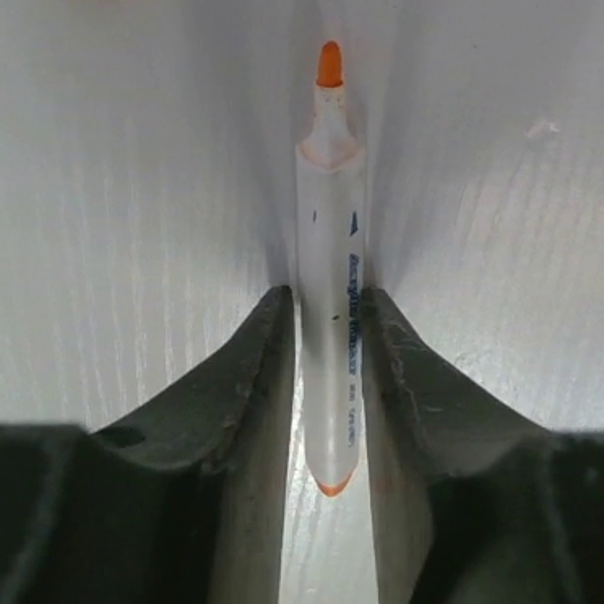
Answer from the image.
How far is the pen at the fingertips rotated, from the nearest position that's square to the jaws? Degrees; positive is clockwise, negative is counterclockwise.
0
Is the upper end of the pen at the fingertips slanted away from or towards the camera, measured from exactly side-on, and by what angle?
37 degrees towards
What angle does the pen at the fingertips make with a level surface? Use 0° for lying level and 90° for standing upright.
5 degrees
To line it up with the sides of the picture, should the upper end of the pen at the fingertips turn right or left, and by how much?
0 degrees
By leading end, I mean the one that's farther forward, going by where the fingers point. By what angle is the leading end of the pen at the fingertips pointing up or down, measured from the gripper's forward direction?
69 degrees up
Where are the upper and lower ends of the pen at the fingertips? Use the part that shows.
<329, 43> and <331, 496>
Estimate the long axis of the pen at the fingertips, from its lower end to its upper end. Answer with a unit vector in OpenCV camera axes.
(-0.03, -0.81, -0.59)
